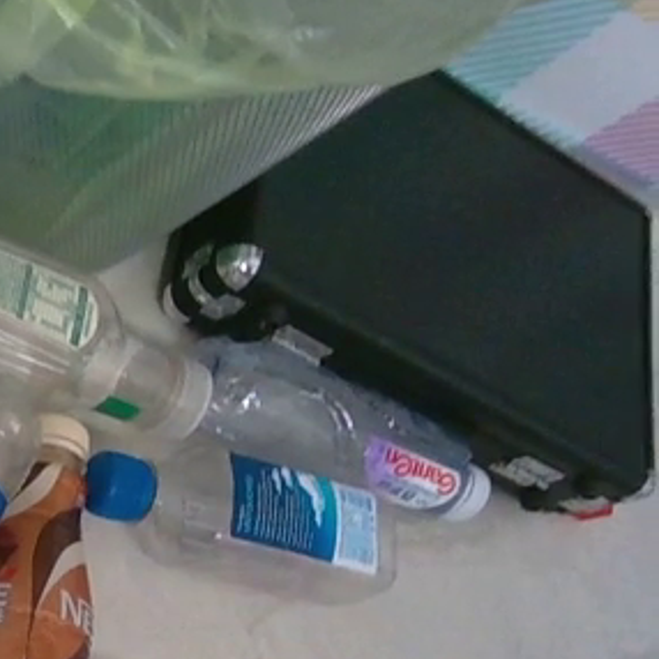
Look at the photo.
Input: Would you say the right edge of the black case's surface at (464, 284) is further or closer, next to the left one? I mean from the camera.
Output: Further.
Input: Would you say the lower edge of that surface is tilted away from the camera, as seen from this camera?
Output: No.
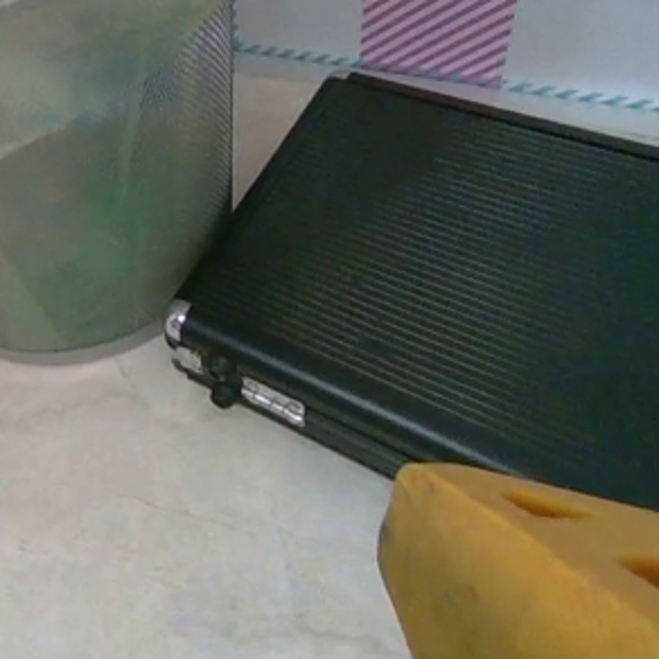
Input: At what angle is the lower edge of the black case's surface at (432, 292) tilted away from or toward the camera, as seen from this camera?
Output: 34° toward.
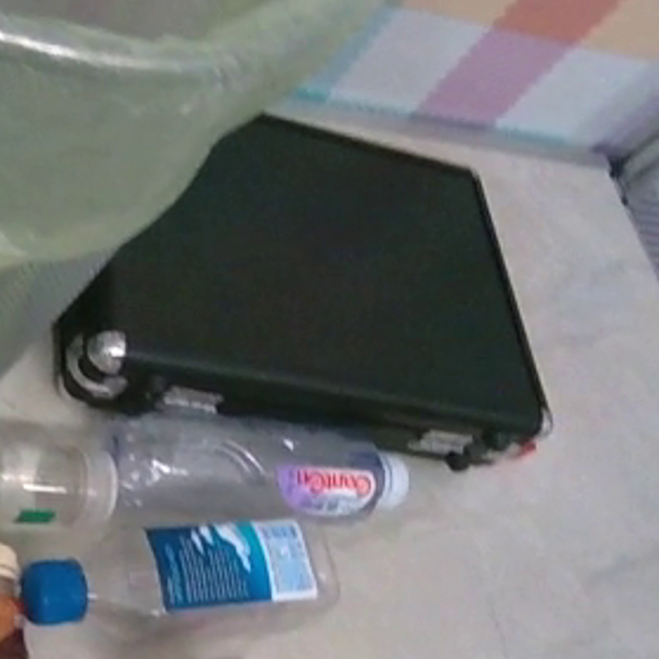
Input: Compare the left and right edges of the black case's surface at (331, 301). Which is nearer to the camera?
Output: Left.
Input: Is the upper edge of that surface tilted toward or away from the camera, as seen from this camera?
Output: Away.
